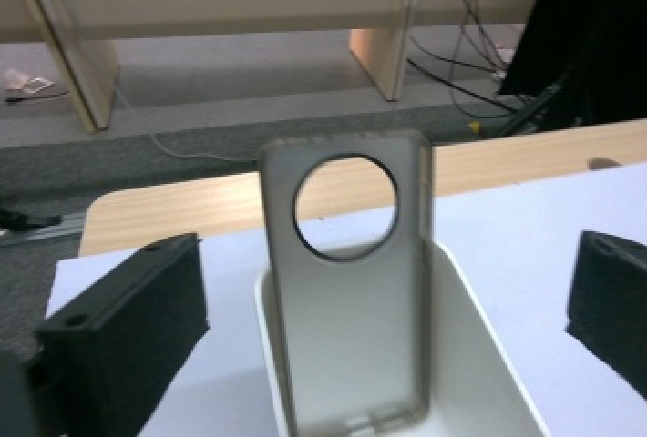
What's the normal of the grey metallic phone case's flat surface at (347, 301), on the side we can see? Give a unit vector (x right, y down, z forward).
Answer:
(0.22, 0.26, -0.94)
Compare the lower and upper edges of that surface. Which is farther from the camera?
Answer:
the lower edge
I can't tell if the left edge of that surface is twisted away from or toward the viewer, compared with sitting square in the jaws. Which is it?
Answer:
toward the viewer
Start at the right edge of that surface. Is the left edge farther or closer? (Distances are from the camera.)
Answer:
closer
